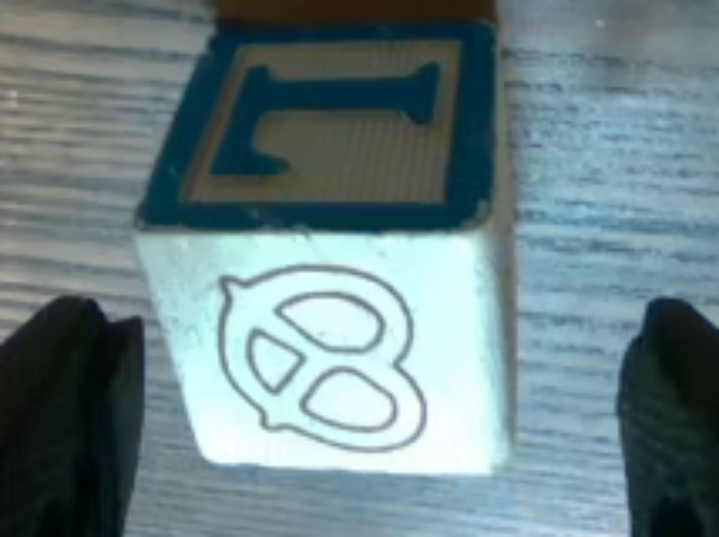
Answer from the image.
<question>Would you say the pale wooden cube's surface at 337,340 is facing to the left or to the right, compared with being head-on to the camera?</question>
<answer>Left.</answer>
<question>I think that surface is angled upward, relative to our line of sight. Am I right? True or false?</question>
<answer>False.</answer>
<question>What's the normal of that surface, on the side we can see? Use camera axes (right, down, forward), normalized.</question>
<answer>(-0.13, 0.69, -0.71)</answer>
